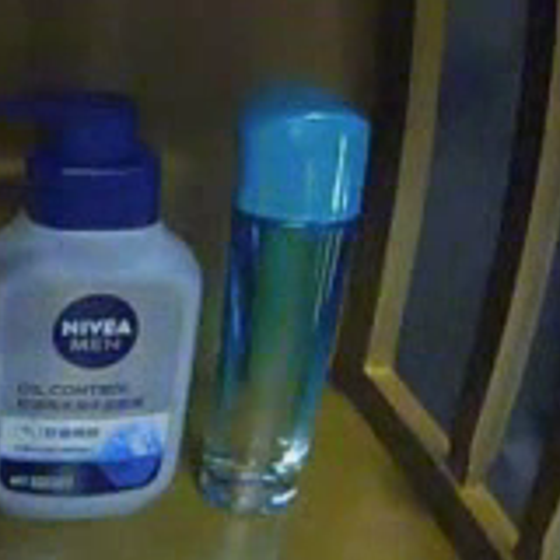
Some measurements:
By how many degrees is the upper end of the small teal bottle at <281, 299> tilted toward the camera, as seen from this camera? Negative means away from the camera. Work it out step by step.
Ends: upper <308, 84>; lower <236, 512>
Axis, lower to upper (right, down, forward): x=0.14, y=-0.89, z=-0.44
Result: 28

